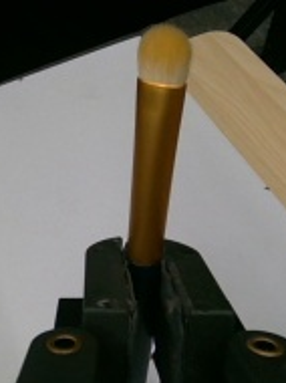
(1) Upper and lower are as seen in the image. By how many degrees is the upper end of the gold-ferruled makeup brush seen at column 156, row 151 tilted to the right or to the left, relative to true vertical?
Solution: to the right by 1 degree
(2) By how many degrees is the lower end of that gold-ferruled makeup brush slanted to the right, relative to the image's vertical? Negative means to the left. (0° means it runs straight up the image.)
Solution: -6
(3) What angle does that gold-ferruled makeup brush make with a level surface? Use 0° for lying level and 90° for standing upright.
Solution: 60 degrees
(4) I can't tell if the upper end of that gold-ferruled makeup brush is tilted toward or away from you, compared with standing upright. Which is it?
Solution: away from me
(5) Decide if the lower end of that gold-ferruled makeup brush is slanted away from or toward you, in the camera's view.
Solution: away from me
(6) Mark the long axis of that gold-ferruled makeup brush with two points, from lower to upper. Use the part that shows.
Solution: column 144, row 266 and column 170, row 25
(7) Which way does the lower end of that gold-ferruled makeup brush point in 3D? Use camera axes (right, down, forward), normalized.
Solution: x=-0.09, y=0.91, z=0.42
